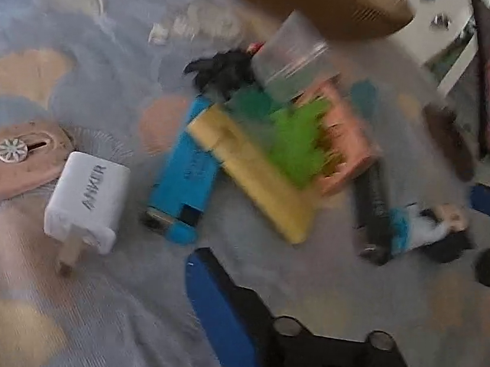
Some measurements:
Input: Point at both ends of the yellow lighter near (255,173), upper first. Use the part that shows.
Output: (199,113) and (308,236)
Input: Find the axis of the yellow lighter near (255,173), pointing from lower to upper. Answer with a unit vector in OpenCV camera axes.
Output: [-0.67, -0.72, -0.18]
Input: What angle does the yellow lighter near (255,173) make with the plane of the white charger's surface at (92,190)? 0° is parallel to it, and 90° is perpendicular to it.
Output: 12°
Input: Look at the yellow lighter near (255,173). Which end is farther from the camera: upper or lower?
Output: Lower
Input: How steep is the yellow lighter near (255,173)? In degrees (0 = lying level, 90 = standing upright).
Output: 11°
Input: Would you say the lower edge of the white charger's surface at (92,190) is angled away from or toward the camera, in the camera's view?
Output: Toward
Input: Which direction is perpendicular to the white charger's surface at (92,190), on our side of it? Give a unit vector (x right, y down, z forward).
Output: [0.42, -0.50, -0.76]
